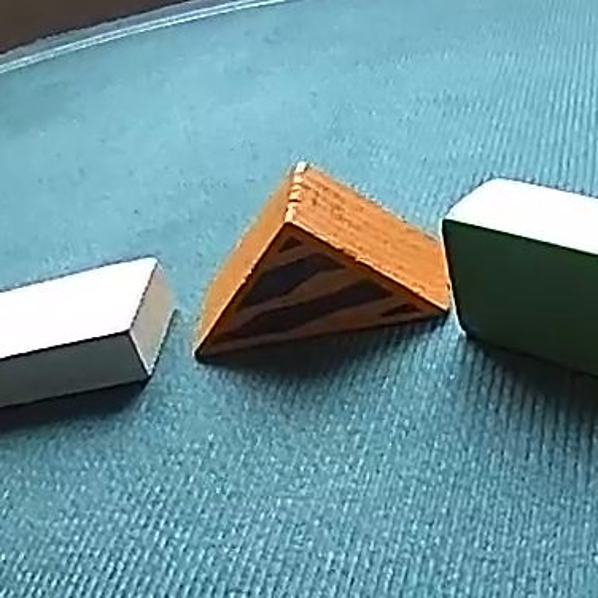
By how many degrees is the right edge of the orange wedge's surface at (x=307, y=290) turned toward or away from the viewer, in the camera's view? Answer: 5 degrees toward
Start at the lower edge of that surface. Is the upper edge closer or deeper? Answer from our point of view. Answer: closer
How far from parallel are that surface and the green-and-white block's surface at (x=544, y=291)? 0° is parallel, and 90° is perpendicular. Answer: 37 degrees
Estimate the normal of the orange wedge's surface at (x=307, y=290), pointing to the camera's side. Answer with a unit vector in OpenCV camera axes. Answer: (-0.08, 0.53, -0.85)
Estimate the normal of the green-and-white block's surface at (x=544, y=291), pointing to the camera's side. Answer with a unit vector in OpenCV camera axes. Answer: (-0.65, 0.51, -0.56)
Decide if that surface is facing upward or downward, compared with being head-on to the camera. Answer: down
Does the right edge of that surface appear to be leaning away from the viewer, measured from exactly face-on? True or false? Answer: false
